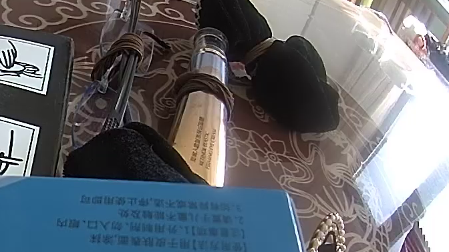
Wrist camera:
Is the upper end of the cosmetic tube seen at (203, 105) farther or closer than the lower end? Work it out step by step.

Ends: upper (207, 27); lower (194, 183)
Axis, lower to upper (right, down, forward): [0.06, -0.72, 0.70]
Result: Farther

